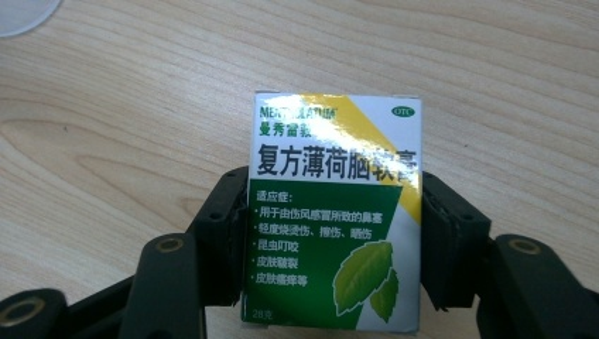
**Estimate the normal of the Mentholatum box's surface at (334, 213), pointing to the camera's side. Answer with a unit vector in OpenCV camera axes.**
(-0.03, -0.09, -1.00)

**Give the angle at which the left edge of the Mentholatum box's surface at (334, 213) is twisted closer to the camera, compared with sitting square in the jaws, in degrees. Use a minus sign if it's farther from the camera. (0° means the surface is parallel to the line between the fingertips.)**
-2

